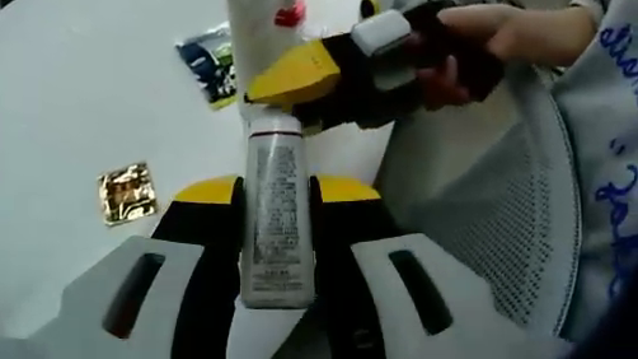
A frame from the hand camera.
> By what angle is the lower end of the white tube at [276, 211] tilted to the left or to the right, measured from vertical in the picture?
1° to the left
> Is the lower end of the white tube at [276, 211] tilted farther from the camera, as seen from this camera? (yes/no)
No
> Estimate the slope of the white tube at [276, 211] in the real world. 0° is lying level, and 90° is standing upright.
2°
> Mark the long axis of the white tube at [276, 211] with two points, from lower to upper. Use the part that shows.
[274, 308] and [277, 111]
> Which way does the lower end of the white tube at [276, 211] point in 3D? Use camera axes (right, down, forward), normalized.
(0.08, 0.92, -0.38)
